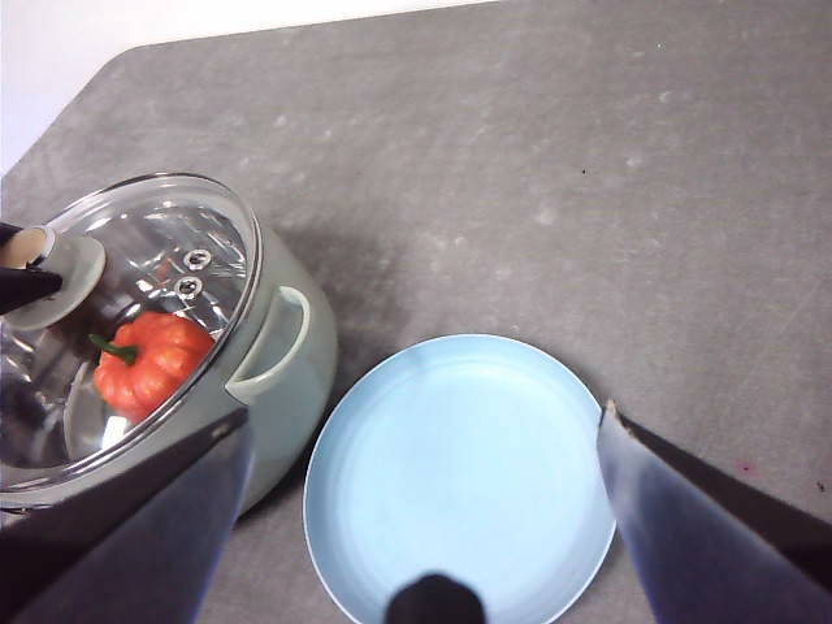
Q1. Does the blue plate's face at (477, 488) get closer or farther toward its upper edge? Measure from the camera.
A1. farther

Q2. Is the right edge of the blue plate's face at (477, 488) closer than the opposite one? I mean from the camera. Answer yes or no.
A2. yes

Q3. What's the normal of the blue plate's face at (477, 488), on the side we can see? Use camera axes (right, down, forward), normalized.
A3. [-0.32, -0.54, -0.78]

